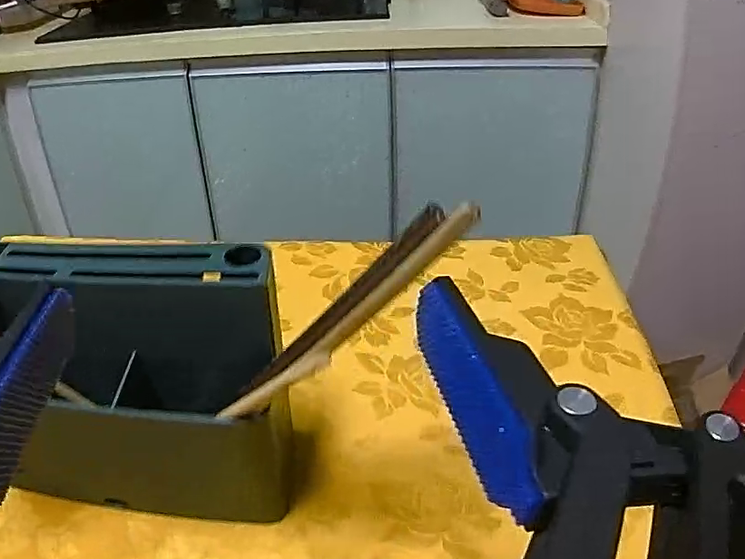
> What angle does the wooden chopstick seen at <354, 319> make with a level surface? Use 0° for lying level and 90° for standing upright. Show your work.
Ends: right <474, 203>; left <225, 426>
Axis, left to right (right, down, forward): x=0.57, y=-0.56, z=-0.60
Up: x=0.00, y=-0.77, z=-0.64
Result: 54 degrees.
